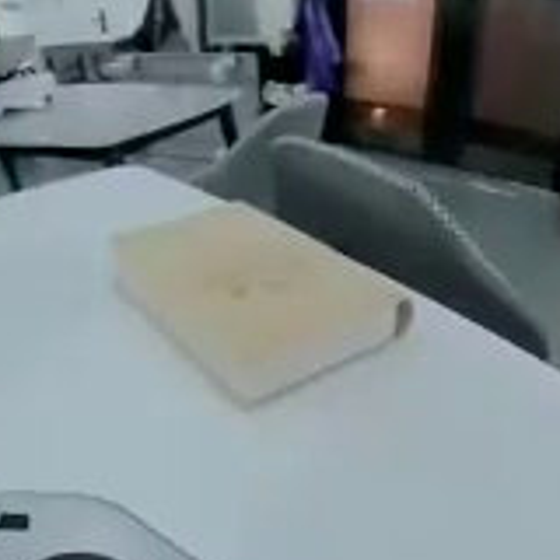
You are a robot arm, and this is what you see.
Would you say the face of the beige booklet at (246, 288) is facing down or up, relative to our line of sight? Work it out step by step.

Normal (right, down, forward): [0.04, -0.87, -0.50]
Result: Up

